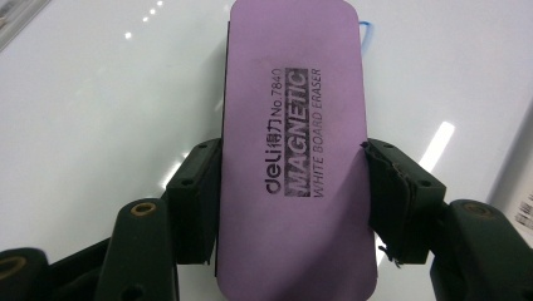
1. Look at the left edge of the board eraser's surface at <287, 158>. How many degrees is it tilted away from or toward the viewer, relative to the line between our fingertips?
Toward the viewer by 3 degrees
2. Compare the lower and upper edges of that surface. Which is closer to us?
The lower edge
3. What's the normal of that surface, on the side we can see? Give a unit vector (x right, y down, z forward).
[0.05, -0.21, -0.98]
